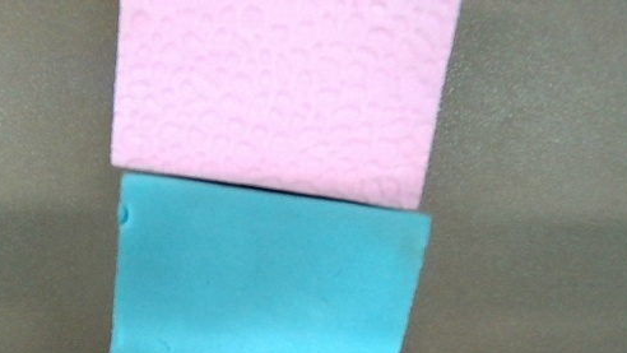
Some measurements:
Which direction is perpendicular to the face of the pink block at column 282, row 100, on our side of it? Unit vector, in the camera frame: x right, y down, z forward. (0.16, 0.04, -0.99)
